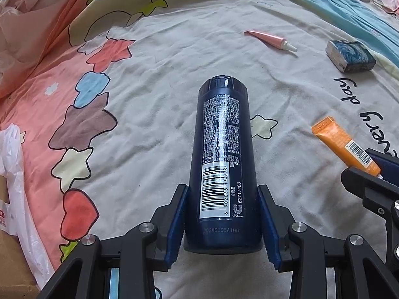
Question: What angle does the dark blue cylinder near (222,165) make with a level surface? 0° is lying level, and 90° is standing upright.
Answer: 5°

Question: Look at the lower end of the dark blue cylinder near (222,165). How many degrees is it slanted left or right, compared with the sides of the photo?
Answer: 0°

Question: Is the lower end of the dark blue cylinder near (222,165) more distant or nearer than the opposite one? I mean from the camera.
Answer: nearer

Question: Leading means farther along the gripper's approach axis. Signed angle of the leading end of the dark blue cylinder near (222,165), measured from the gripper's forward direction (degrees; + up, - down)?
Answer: 41

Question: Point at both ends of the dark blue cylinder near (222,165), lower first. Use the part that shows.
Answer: (221,253) and (223,75)

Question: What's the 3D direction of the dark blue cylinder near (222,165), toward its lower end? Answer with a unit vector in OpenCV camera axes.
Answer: x=-0.07, y=0.86, z=-0.50

